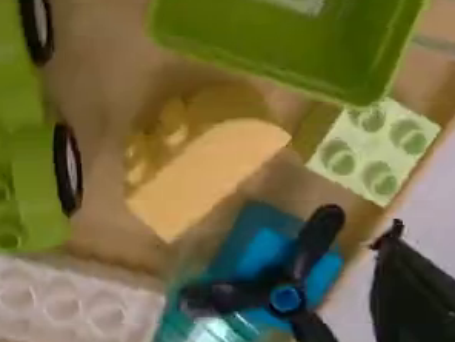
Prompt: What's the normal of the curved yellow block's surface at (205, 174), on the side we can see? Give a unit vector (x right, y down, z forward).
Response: (0.16, 0.44, -0.88)

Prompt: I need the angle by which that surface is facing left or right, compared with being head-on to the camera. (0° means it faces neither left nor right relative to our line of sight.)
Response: Right by 8°.

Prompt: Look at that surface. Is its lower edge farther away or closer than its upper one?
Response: Farther away.

